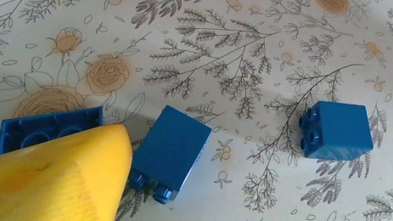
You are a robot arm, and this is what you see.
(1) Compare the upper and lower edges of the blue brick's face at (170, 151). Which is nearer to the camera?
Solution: lower
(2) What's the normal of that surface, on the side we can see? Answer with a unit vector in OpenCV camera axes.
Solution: x=0.11, y=-0.35, z=-0.93
